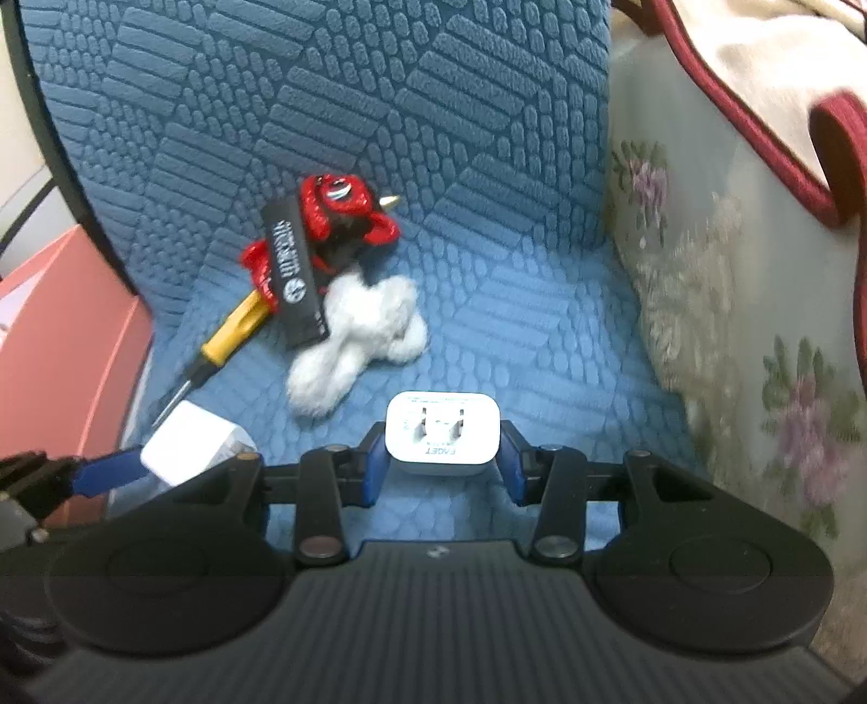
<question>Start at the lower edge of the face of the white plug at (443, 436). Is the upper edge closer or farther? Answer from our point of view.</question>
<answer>farther</answer>
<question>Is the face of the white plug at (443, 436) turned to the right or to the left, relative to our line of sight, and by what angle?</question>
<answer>4° left</answer>
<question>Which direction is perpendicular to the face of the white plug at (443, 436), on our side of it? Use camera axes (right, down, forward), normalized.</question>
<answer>[-0.08, -0.58, -0.81]</answer>
